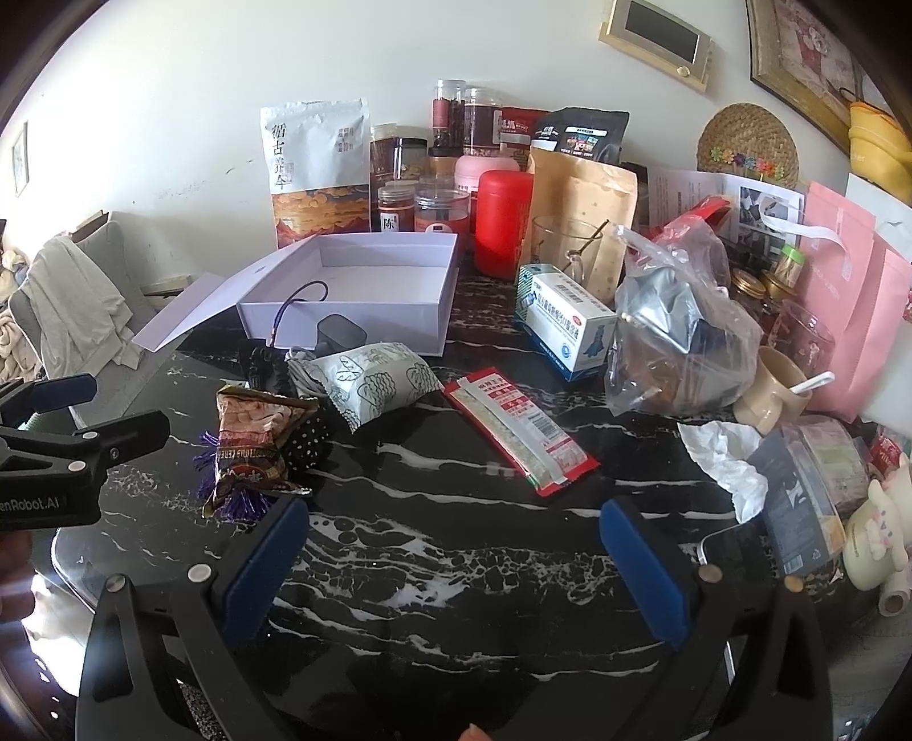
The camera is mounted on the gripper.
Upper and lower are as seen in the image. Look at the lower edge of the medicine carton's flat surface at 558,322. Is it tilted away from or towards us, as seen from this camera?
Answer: away
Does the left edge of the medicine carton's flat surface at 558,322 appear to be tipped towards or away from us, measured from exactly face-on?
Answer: away
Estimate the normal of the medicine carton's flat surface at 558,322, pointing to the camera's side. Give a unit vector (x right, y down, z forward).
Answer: x=-0.94, y=0.19, z=-0.29
